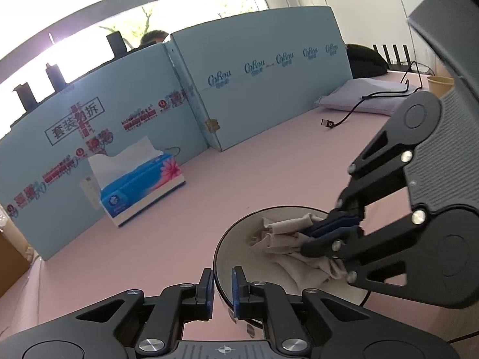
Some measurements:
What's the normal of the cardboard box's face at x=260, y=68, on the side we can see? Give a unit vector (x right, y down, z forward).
(0.45, 0.28, -0.85)
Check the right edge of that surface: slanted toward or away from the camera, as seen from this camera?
Away
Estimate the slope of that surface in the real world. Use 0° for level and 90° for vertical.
89 degrees
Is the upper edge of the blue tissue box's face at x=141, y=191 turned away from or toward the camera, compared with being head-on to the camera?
Toward
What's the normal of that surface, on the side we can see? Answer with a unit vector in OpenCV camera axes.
(0.54, 0.19, -0.82)
